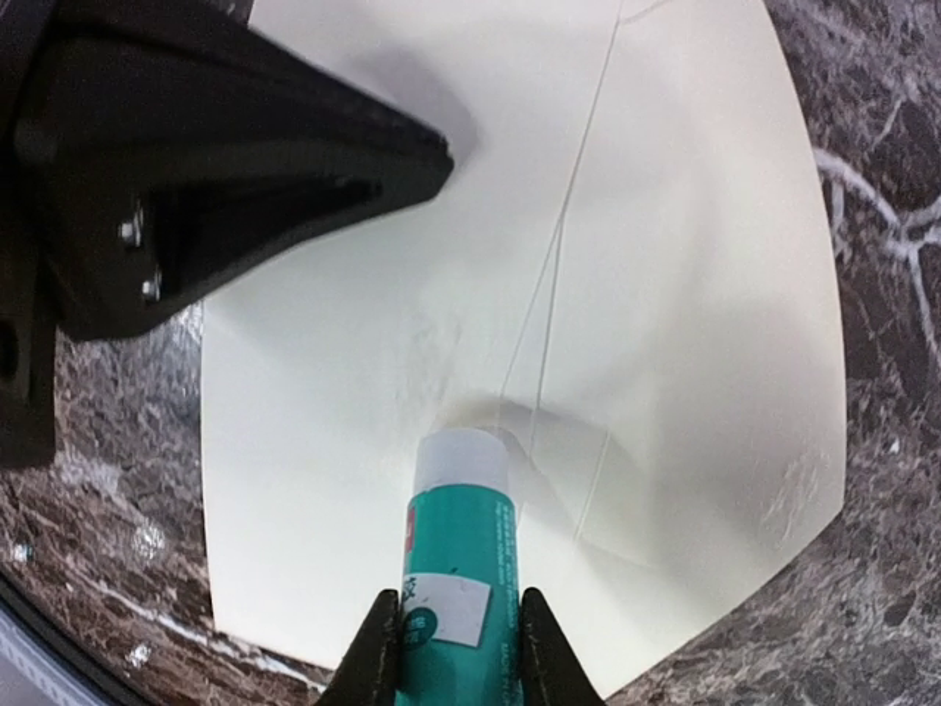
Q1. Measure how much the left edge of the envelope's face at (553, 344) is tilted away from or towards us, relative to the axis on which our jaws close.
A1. 7 degrees away

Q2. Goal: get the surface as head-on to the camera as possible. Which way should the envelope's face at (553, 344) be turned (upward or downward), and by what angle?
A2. turn it 12 degrees up

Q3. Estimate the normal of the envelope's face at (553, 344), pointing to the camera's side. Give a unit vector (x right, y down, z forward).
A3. (-0.10, 0.23, -0.97)

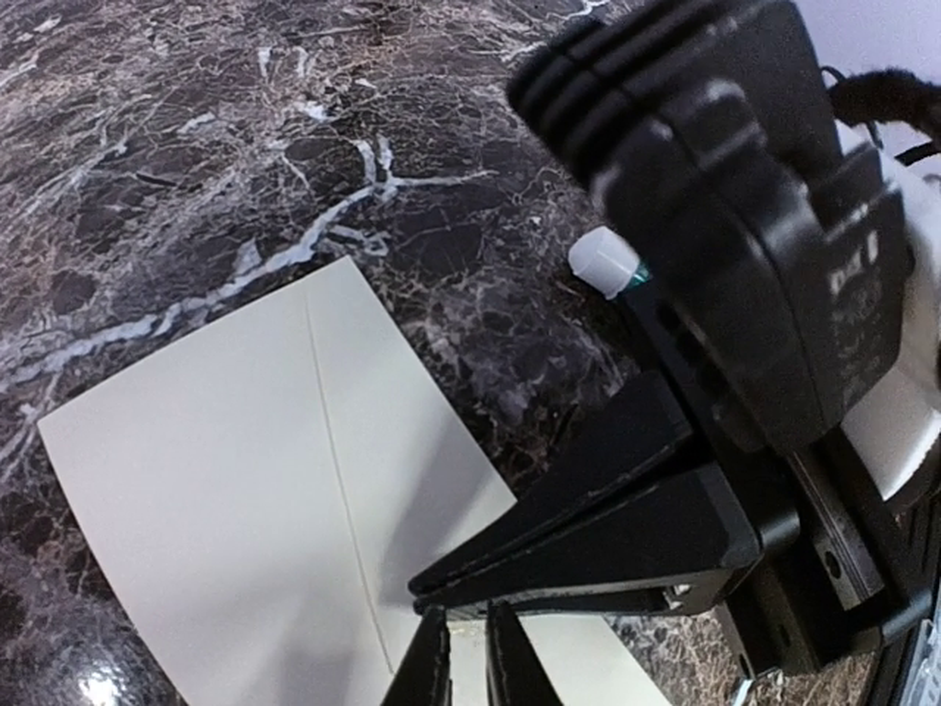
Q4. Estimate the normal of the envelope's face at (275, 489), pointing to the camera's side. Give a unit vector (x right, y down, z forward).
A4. (0.33, -0.39, -0.86)

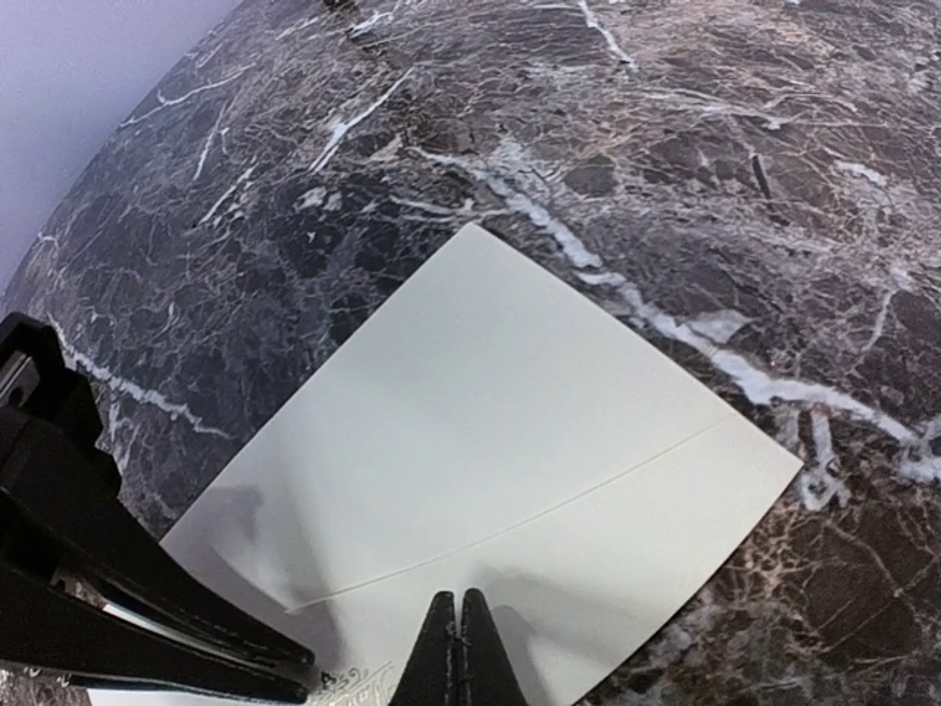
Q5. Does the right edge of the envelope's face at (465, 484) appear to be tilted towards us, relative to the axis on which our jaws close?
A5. yep

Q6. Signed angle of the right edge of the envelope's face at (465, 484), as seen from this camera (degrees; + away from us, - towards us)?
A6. -23

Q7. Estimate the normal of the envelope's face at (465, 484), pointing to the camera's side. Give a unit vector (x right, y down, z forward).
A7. (-0.37, -0.44, -0.82)

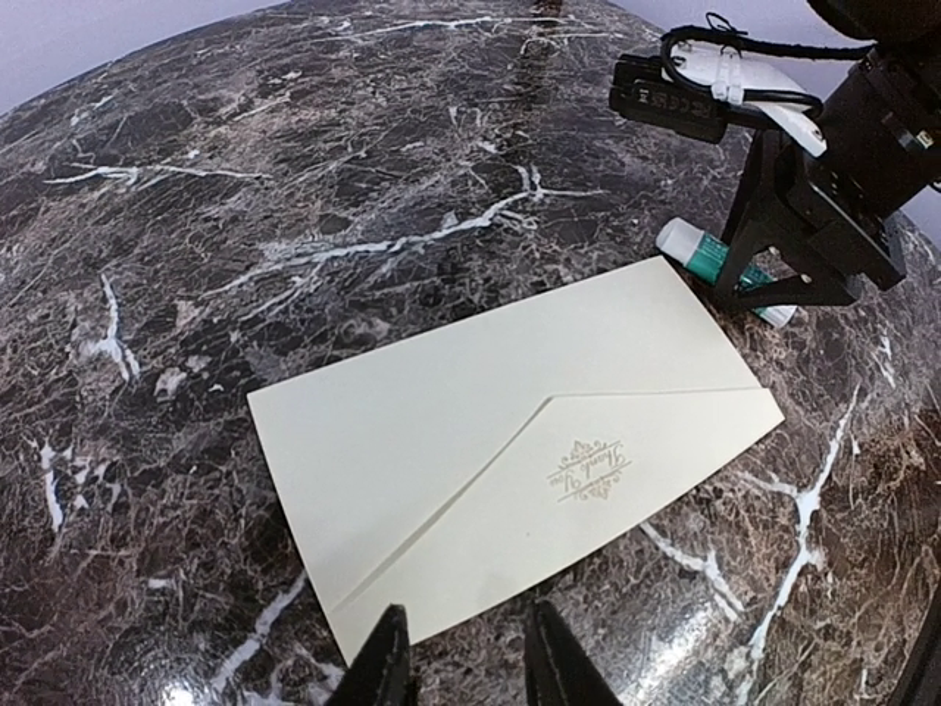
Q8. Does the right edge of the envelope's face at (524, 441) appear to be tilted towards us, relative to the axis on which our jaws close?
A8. nope

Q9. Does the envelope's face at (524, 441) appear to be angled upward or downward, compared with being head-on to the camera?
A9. up

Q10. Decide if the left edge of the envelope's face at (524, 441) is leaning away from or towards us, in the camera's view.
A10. towards

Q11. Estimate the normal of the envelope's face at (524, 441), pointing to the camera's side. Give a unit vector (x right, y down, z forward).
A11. (0.14, -0.53, -0.84)

